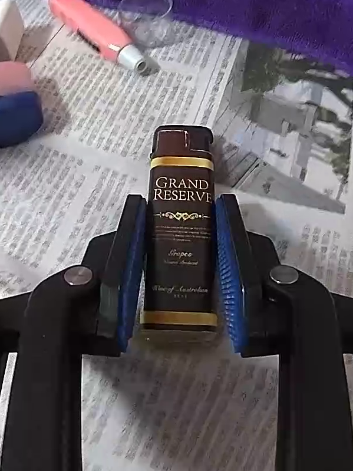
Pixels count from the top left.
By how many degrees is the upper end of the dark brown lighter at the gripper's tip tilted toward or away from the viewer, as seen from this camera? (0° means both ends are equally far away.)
24 deg away

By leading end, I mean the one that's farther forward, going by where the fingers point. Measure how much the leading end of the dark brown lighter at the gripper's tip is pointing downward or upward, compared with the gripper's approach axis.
35 deg up

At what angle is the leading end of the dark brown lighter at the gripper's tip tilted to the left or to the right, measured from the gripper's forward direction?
1 deg right

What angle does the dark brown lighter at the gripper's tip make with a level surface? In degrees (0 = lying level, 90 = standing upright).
2 deg

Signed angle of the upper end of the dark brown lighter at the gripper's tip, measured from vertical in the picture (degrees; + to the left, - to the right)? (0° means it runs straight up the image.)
-1

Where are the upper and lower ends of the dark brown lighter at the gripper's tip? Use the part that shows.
(181, 125) and (179, 332)

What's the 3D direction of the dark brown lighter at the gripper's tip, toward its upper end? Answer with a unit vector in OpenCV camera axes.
x=0.01, y=-0.93, z=0.36

